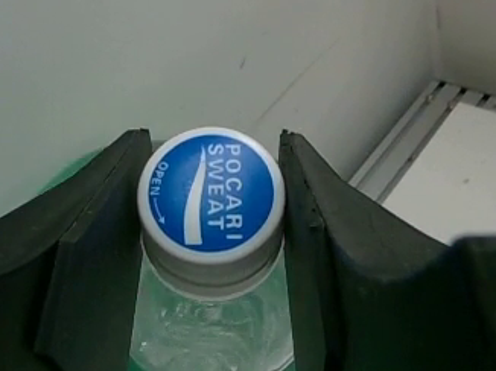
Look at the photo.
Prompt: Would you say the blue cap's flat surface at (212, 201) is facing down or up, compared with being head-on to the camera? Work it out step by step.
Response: Normal (right, down, forward): [0.05, -0.44, -0.90]
Result: Up

